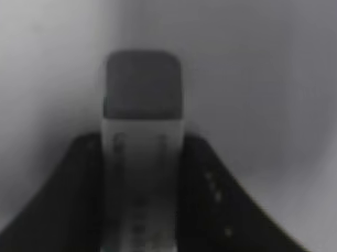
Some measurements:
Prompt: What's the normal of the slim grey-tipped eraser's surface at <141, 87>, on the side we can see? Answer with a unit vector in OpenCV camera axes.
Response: [-0.04, -0.32, -0.94]

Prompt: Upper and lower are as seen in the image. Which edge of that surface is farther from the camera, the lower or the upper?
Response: upper

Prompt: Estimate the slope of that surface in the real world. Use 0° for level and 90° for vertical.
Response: 54 degrees

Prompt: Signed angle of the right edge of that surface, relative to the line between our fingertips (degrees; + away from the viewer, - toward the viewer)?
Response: -6

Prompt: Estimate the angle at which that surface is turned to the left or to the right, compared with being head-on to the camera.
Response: 5 degrees left

